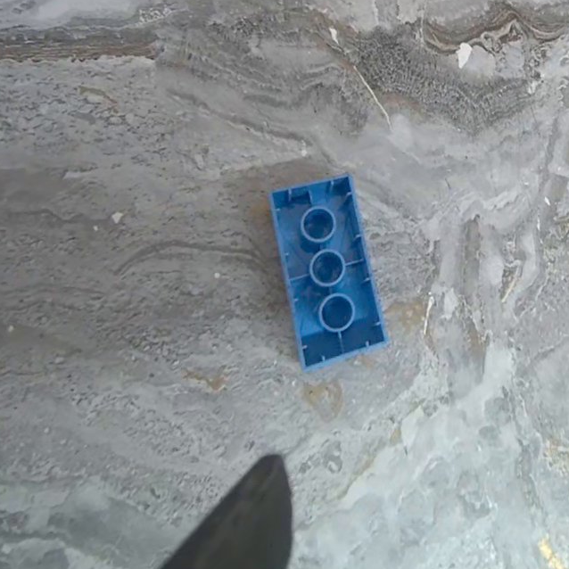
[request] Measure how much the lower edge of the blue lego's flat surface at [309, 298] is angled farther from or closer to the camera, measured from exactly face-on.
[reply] 2° closer to the camera
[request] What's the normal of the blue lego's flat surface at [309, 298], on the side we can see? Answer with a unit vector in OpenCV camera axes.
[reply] (-0.10, -0.05, -0.99)
